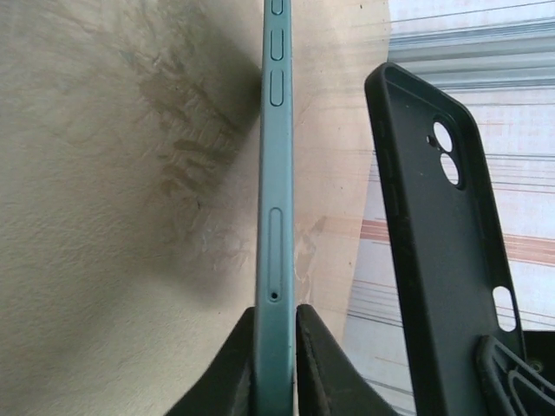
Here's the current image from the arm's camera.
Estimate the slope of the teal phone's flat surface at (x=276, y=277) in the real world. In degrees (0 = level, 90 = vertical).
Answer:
63°
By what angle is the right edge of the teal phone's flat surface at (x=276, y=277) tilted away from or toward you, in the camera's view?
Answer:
away by 5°
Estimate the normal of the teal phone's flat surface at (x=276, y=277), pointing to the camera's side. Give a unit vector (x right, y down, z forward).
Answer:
[0.08, -0.30, -0.95]
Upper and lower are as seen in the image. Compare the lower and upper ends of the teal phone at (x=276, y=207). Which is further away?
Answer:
upper
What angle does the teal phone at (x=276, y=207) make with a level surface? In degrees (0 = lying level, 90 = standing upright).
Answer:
13°
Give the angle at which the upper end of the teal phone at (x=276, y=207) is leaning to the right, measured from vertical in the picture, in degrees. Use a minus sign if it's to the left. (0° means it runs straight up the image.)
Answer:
0
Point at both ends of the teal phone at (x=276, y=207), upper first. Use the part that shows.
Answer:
(x=276, y=0) and (x=276, y=415)
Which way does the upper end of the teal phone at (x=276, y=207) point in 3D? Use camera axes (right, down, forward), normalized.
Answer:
[0.00, -0.95, 0.31]
